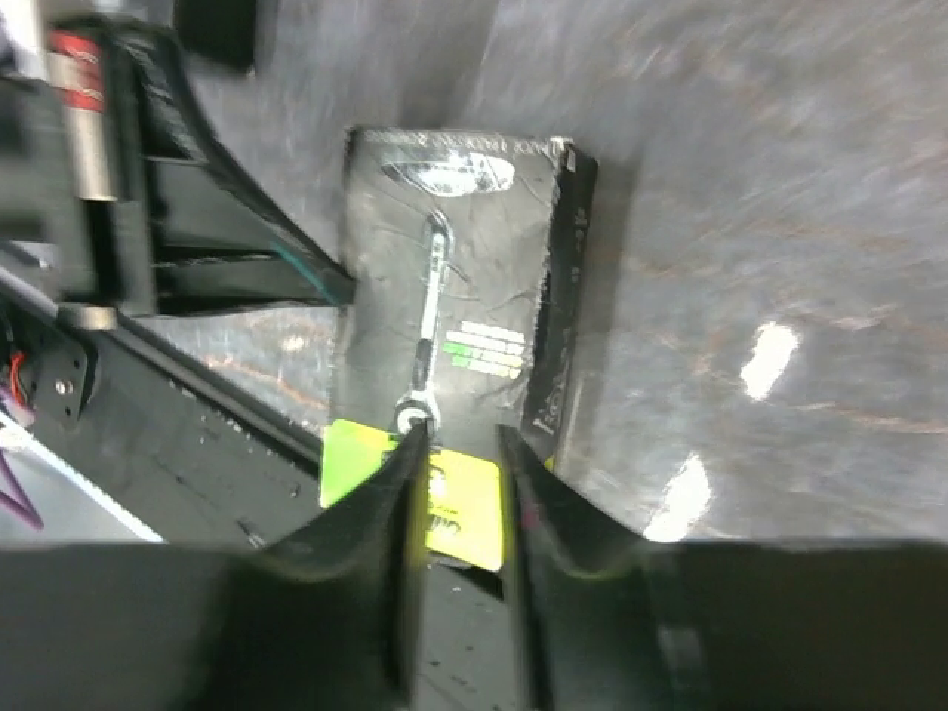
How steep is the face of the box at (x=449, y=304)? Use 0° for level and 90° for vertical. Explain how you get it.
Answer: Normal (right, down, forward): [-0.39, 0.15, -0.91]
Up: [-0.38, 0.15, -0.91]
Result: 1 degree
